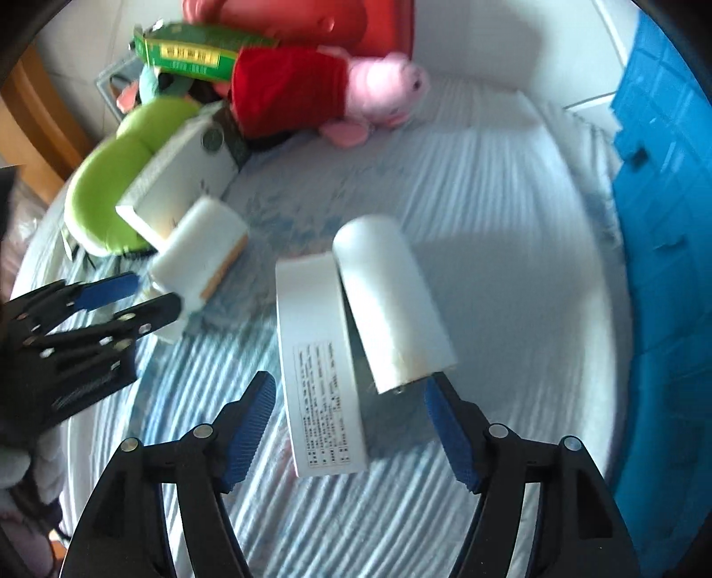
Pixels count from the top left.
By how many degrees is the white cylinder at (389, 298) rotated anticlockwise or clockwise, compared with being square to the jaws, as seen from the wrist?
19° anticlockwise.
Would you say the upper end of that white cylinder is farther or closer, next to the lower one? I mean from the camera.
Farther.
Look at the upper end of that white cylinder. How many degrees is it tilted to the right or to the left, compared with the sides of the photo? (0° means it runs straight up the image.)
20° left.
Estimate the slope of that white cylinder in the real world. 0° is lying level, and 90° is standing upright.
1°.
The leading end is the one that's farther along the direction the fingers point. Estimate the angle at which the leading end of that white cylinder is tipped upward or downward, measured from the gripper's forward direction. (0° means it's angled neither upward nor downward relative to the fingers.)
52° up.
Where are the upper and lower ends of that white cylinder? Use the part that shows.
(359, 217) and (417, 380)
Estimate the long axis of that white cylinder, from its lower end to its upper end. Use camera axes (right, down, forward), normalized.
x=-0.27, y=-0.87, z=0.42
